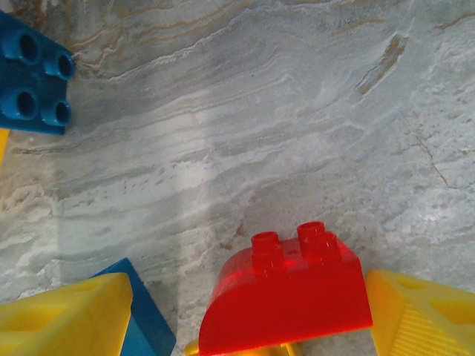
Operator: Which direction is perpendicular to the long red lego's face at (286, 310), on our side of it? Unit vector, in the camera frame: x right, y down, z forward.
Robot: [-0.10, -0.02, -0.99]
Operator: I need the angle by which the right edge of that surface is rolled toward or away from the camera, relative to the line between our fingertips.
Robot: 4 degrees toward the camera
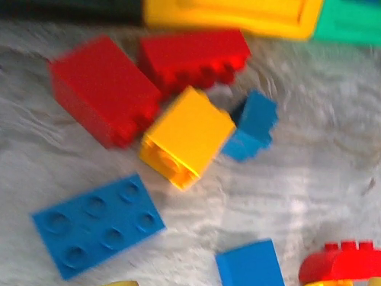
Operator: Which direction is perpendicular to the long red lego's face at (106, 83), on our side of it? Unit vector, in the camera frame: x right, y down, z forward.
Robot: [0.28, -0.36, -0.89]
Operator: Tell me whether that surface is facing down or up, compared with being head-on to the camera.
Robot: up
